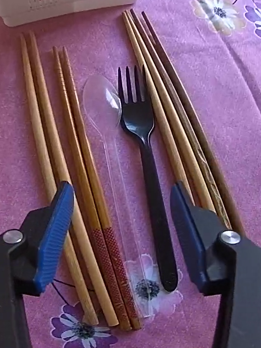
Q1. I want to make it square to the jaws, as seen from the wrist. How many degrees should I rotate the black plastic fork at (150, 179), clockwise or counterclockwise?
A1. turn it 12 degrees clockwise

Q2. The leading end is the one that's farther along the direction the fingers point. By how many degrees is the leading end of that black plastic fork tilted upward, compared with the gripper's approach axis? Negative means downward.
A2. 58

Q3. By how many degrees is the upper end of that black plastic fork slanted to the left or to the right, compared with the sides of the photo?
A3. 11 degrees to the left

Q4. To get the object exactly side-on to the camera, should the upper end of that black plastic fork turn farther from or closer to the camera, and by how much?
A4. turn it 4 degrees closer to the camera

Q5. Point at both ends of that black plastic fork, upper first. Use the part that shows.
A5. (126, 65) and (172, 292)

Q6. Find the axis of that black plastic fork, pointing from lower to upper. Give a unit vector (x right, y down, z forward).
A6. (-0.19, -0.98, 0.10)

